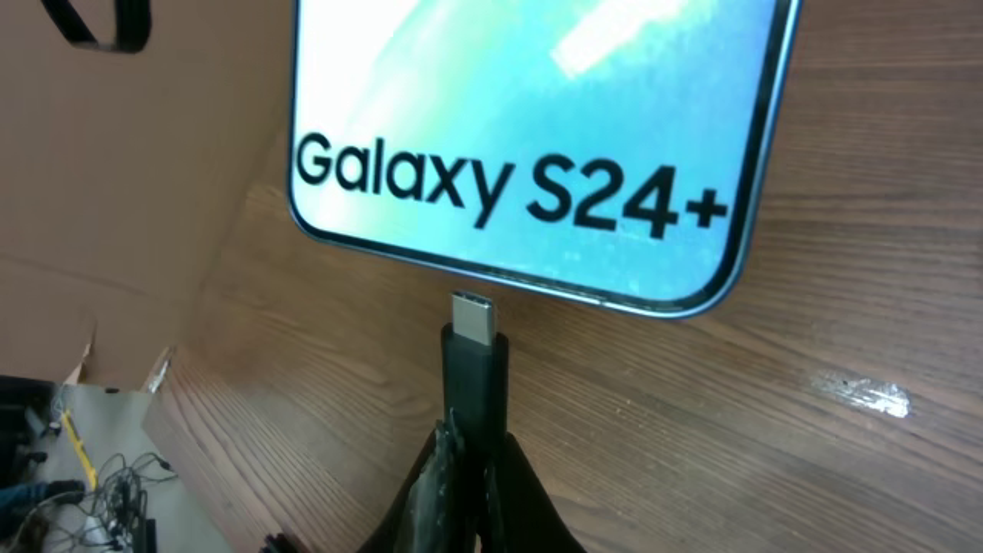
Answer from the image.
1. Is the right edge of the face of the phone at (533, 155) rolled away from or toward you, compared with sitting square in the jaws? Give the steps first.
Normal (right, down, forward): [-0.38, 0.12, -0.92]
Line between the fingertips: [1.00, 0.01, 0.00]
Result: Toward me
